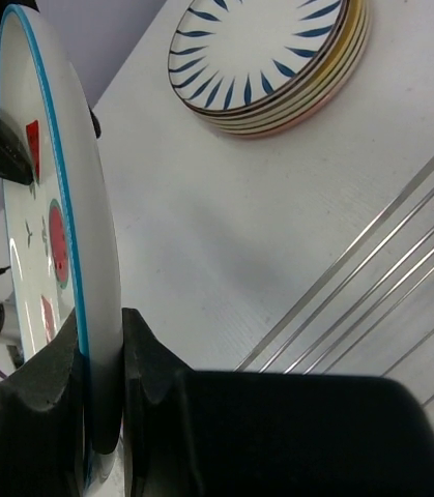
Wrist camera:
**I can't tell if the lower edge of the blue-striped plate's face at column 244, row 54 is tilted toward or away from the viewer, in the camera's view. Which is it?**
toward

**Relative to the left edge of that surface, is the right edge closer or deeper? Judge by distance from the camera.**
closer

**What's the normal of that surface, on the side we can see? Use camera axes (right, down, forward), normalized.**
(-0.50, -0.23, -0.83)

